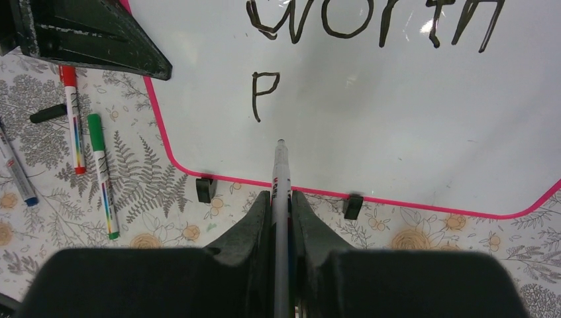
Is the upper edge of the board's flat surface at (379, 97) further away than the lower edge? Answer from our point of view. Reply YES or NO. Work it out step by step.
Normal (right, down, forward): [-0.16, 0.66, -0.73]
Result: NO
